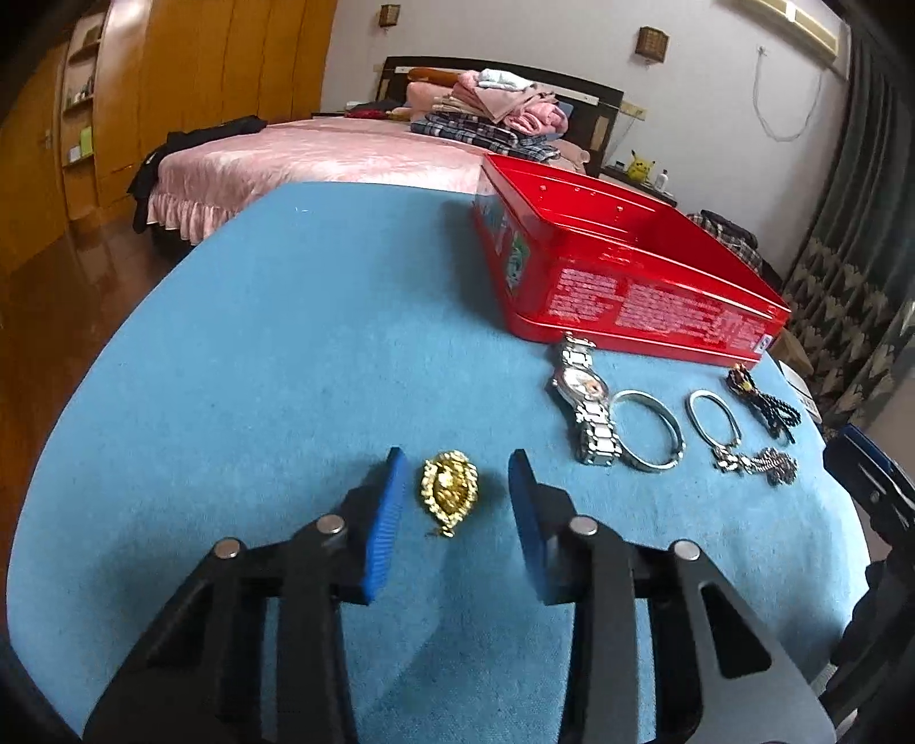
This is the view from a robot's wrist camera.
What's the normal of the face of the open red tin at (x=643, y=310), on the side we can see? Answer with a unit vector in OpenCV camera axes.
(0.06, 0.70, -0.71)
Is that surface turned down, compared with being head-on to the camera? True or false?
True.
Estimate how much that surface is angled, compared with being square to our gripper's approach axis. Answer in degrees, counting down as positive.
30
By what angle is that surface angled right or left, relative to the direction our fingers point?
Right by 4 degrees.
